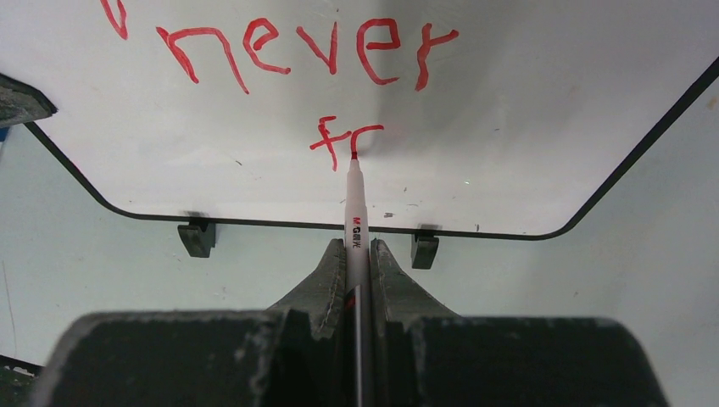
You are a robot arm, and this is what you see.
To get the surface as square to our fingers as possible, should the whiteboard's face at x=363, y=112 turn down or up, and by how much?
turn it 3 degrees up
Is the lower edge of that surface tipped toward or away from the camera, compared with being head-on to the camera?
away
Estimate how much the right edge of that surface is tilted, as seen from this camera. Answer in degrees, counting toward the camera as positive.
3
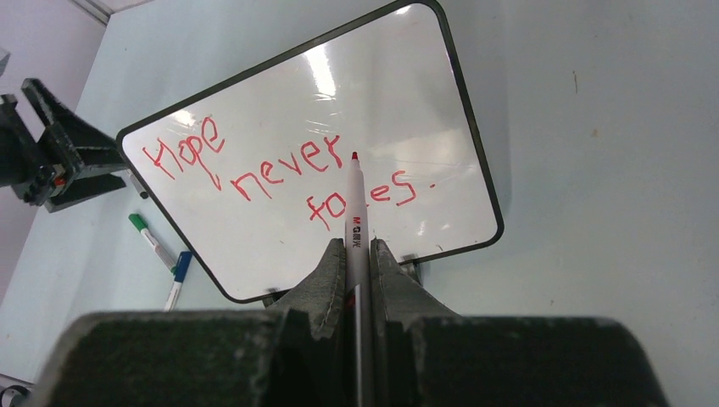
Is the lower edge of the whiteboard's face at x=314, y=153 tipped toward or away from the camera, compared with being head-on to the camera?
away
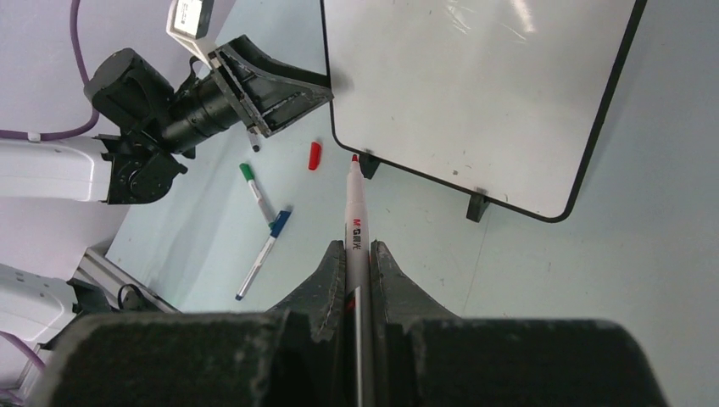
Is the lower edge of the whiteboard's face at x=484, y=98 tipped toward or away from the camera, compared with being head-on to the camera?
away
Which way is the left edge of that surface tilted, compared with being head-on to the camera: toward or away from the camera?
away
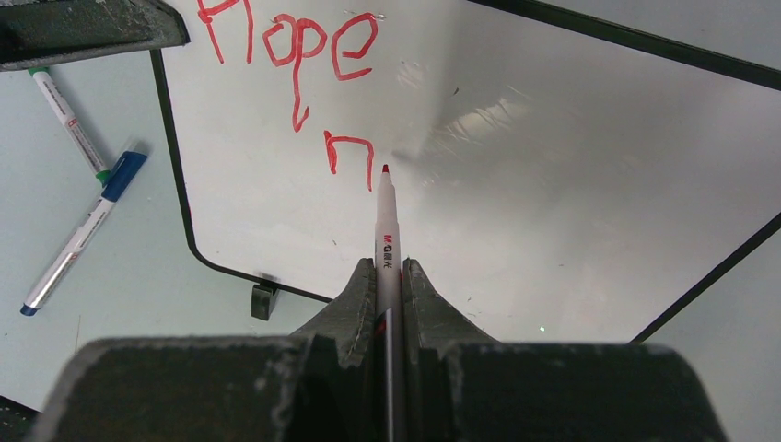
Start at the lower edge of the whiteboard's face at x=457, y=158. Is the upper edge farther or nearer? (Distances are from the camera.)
nearer
